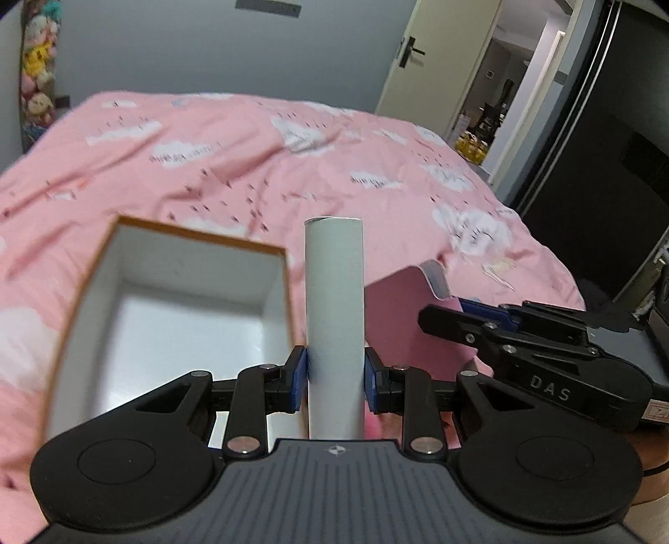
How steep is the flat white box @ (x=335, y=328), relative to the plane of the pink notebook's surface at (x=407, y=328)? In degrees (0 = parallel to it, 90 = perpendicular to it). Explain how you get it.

Ends: lower (x=339, y=440); upper (x=332, y=217)
Axis, upper to lower (right, down, forward): [0.03, 1.00, -0.09]
Other normal: [-0.64, 0.08, -0.76]
Result: 8°

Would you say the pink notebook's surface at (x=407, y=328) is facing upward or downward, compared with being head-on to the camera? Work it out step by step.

Normal (right, down, forward): [-0.64, 0.08, -0.76]
Result: down

